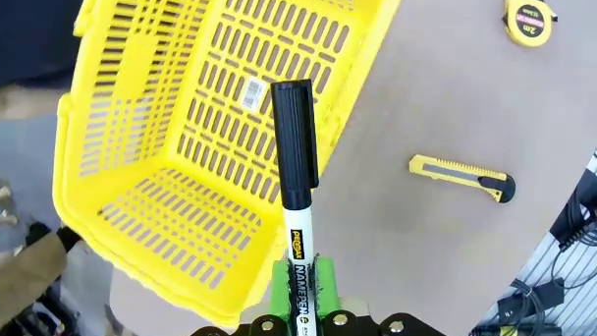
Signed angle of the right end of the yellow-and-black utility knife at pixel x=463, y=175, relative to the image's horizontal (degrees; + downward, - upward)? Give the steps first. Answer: Ends: right x=515, y=189; left x=409, y=161
Result: 14
